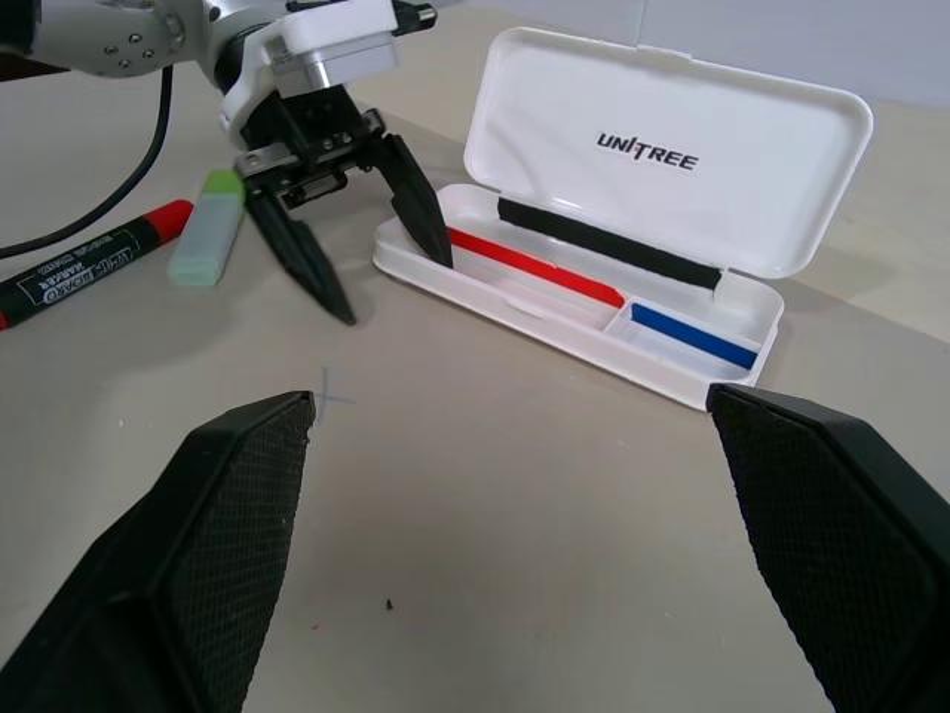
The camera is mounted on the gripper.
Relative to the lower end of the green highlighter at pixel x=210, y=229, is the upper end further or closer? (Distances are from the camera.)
further
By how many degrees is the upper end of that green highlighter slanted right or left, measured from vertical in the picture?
right by 17°
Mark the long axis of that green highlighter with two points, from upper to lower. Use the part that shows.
x=229, y=169 and x=192, y=289
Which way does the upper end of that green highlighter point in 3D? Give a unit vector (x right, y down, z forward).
x=-0.16, y=-0.68, z=0.72
